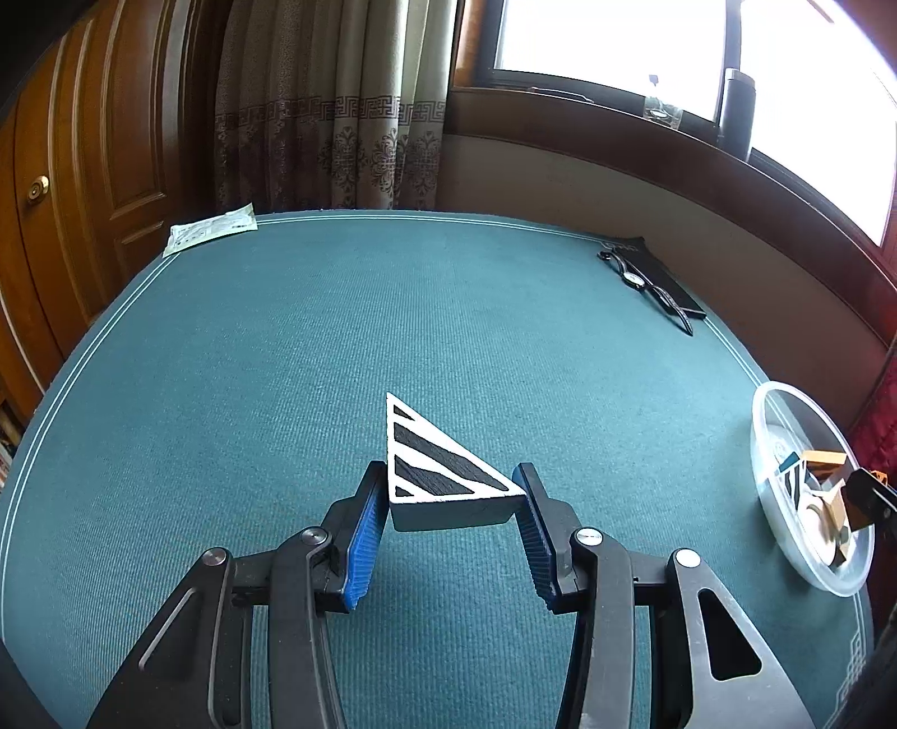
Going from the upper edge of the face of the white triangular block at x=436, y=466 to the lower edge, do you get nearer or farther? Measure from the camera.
Nearer.
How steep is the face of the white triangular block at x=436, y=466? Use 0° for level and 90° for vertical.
3 deg.
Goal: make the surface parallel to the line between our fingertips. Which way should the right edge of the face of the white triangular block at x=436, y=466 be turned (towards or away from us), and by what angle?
Turn it 7 deg towards us.
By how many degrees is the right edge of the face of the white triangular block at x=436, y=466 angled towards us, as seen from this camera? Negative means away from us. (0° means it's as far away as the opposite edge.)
-7
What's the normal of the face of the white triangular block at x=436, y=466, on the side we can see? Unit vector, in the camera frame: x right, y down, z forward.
x=0.14, y=-0.70, z=-0.70
